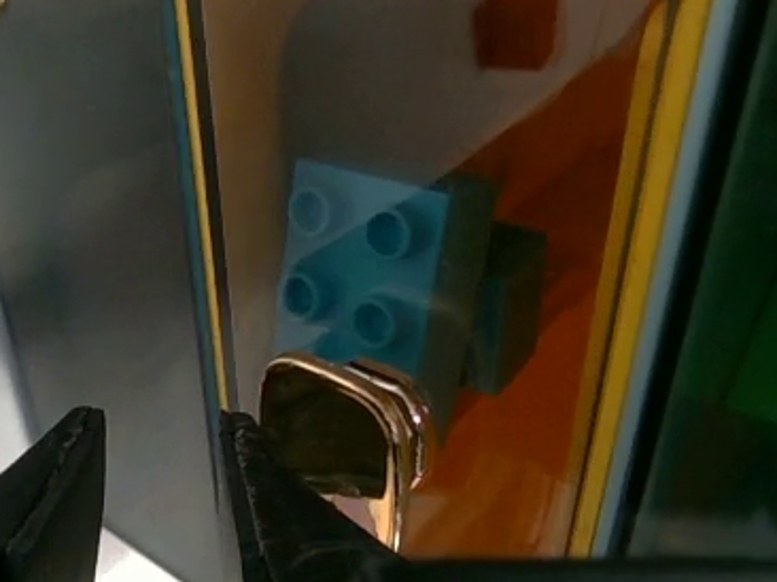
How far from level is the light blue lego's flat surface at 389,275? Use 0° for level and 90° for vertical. 89°
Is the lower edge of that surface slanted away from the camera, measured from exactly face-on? yes
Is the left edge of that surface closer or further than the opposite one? further
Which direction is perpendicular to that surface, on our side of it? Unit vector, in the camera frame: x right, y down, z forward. [-0.53, 0.38, -0.76]
